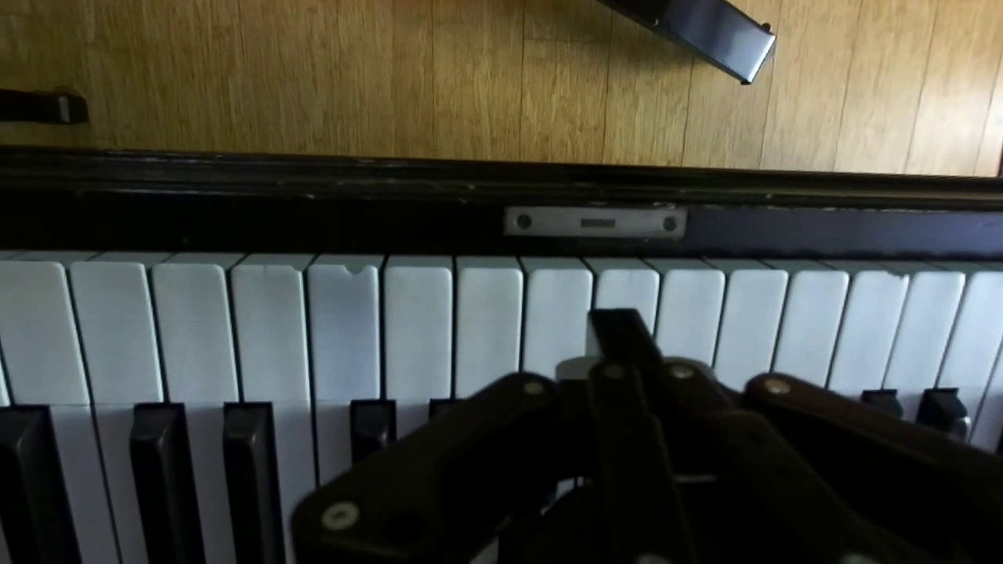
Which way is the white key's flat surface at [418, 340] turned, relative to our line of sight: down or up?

down

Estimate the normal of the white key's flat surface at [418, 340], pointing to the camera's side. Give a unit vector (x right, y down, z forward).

x=0.11, y=0.28, z=-0.95

